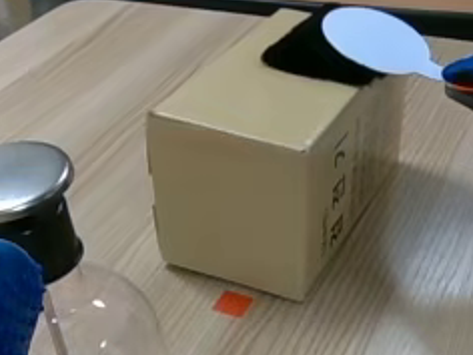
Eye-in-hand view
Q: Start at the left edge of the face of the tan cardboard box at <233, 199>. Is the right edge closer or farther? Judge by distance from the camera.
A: closer
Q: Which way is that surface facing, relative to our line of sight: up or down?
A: down
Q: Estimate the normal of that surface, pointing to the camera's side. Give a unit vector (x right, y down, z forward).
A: (-0.45, 0.48, -0.75)
